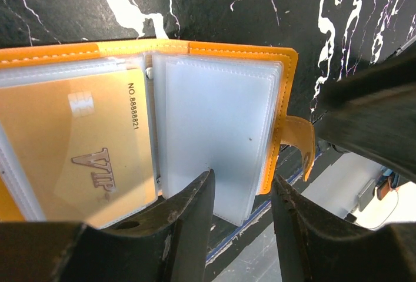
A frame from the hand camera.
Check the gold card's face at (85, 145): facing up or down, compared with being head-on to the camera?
down
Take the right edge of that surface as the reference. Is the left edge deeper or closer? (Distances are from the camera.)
closer
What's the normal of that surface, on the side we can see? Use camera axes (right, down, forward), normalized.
x=0.64, y=0.41, z=-0.65
